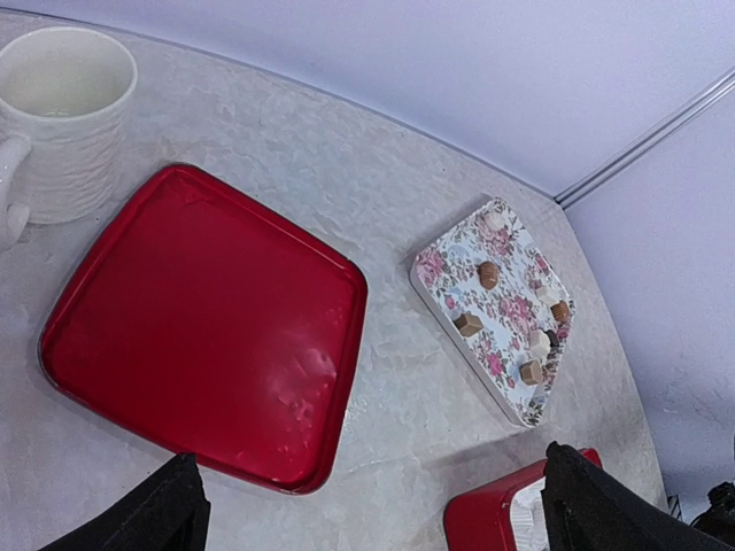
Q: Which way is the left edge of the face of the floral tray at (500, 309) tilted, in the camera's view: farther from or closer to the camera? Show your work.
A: Normal (right, down, forward): [0.58, -0.47, -0.67]
Result: Closer.
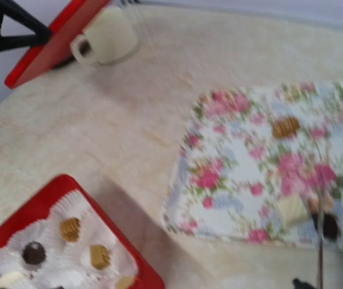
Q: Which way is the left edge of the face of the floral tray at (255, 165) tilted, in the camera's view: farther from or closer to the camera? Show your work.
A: Normal (right, down, forward): [-0.33, -0.64, -0.69]
Result: Farther.
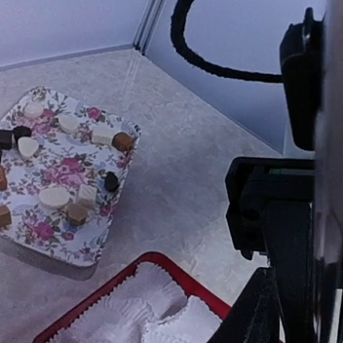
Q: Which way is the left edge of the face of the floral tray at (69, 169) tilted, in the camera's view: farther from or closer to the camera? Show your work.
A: Normal (right, down, forward): [0.28, -0.72, -0.64]
Result: Closer.
